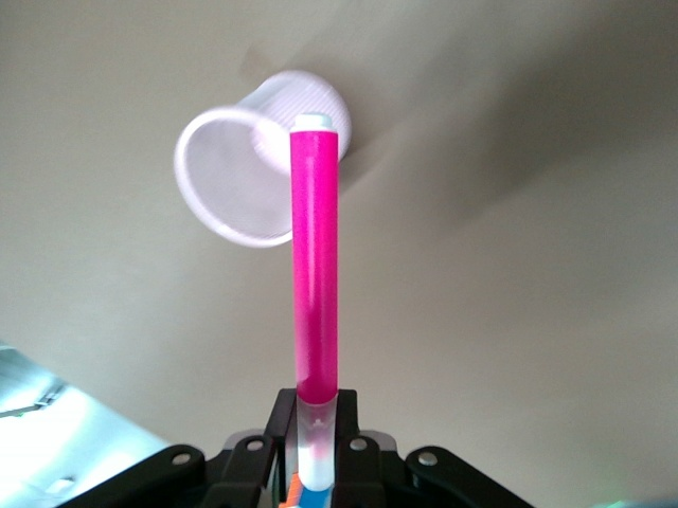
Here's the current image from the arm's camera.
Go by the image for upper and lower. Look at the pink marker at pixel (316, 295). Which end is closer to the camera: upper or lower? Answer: the upper end
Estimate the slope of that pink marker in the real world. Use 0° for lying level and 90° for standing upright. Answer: 25 degrees
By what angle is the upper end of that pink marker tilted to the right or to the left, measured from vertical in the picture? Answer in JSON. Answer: {"direction": "left", "degrees": 1}
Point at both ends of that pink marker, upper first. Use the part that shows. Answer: (314, 113) and (318, 490)
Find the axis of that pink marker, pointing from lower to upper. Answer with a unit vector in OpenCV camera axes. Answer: [0.00, -0.98, -0.20]
